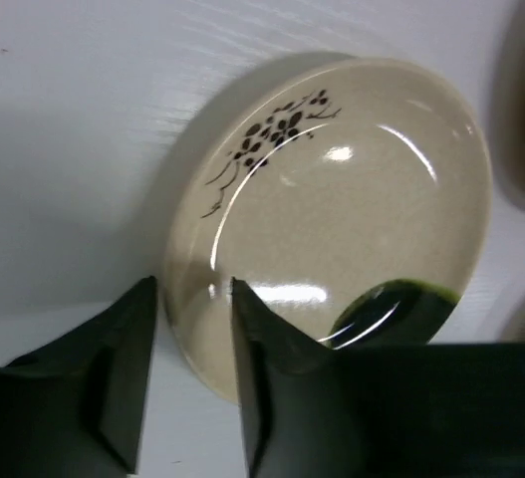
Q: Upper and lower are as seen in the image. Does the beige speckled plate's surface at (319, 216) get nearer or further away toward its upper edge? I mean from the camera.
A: nearer
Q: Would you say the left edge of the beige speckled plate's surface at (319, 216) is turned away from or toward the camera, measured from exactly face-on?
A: toward
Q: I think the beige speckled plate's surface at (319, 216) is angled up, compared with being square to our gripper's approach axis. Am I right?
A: yes
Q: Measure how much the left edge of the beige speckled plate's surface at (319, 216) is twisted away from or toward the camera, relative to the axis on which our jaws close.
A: 18° toward
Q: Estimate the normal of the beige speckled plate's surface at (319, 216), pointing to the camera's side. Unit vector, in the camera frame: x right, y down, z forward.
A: [0.43, 0.36, -0.83]
